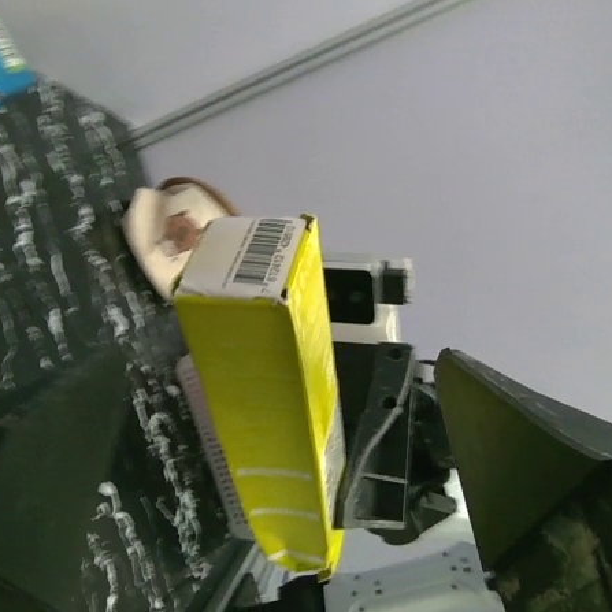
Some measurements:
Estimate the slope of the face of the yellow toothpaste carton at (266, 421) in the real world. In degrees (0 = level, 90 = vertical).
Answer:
78 degrees.
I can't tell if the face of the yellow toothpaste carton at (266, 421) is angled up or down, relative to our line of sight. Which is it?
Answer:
Down.
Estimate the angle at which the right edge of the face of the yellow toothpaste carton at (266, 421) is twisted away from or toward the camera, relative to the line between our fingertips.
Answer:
8 degrees toward the camera.
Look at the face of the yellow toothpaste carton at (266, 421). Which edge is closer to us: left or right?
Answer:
The right edge.
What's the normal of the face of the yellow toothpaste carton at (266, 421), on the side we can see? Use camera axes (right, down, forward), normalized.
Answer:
(-0.13, 0.67, -0.73)
